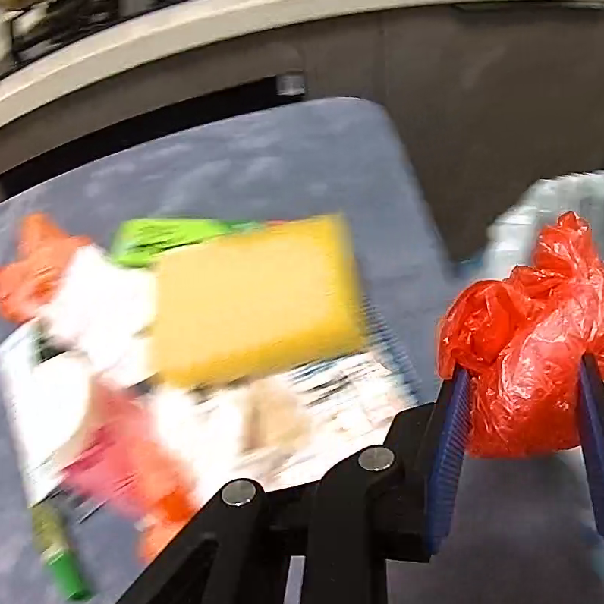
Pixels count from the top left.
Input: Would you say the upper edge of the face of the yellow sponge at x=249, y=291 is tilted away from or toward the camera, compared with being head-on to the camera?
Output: Away
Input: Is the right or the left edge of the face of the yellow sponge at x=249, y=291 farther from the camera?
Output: Left
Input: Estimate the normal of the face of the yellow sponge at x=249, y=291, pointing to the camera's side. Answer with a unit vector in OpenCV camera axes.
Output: x=-0.25, y=-0.49, z=-0.84
